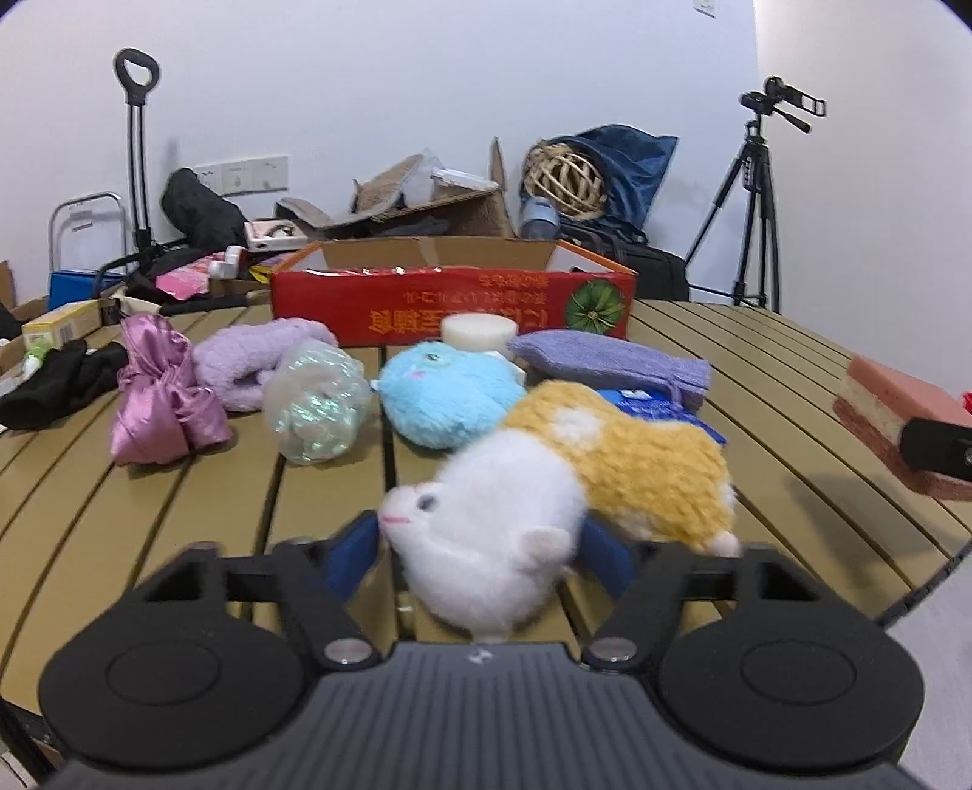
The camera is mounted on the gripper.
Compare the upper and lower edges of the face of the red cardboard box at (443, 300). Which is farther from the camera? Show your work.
Normal (right, down, forward): [0.16, 0.46, -0.88]
Result: lower

